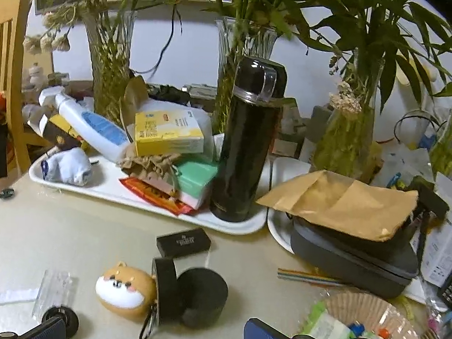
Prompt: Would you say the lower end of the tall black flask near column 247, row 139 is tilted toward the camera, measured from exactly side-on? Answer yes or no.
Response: no

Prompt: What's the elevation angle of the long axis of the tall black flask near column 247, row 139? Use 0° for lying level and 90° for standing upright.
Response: 87 degrees

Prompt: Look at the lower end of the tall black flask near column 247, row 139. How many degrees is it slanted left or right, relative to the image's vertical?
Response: left by 14 degrees

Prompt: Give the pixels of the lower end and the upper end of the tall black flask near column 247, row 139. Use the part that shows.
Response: column 225, row 220 and column 266, row 59

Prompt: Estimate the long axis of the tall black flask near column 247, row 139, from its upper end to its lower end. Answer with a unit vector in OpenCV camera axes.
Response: x=-0.21, y=0.83, z=0.52

